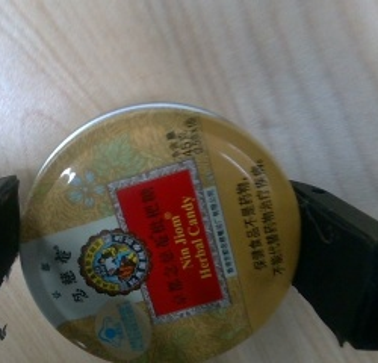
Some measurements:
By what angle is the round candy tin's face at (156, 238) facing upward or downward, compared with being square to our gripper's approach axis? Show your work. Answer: Normal (right, down, forward): [0.20, 0.24, -0.95]
Fingers: [-0.22, -0.31, 0.92]
Result: Upward by 4 degrees
